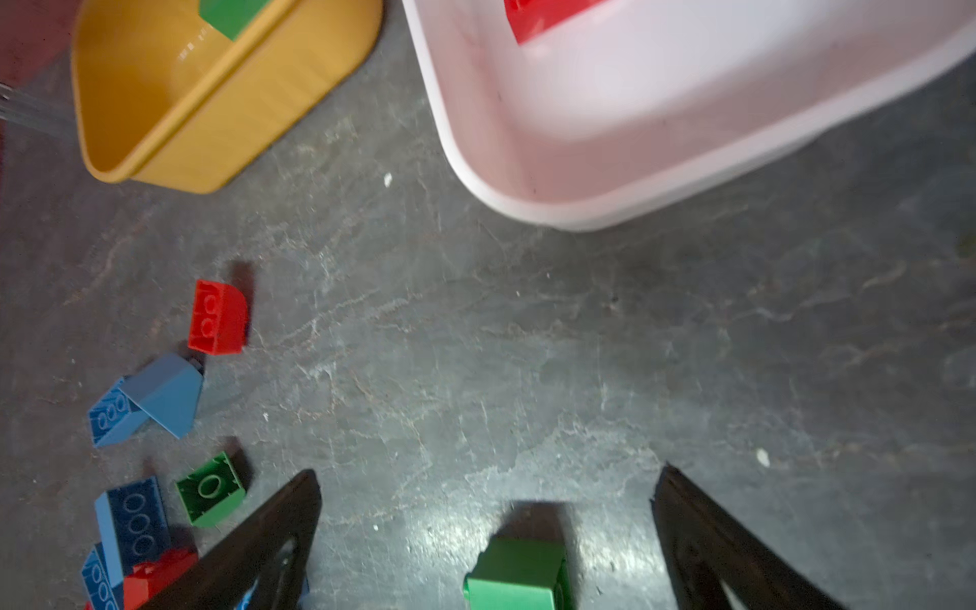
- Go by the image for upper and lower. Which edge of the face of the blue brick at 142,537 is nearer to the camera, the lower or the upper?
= The lower edge.
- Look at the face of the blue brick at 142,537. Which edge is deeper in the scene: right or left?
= The right edge.
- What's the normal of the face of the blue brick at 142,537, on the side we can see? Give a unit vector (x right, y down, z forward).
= [0.78, -0.58, -0.24]
